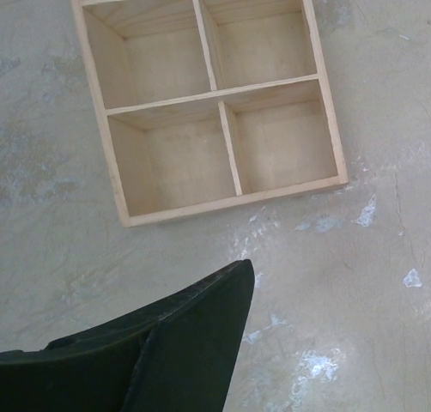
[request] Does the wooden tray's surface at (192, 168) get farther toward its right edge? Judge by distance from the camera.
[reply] No
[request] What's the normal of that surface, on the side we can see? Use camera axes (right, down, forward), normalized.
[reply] (-0.28, 0.01, -0.96)
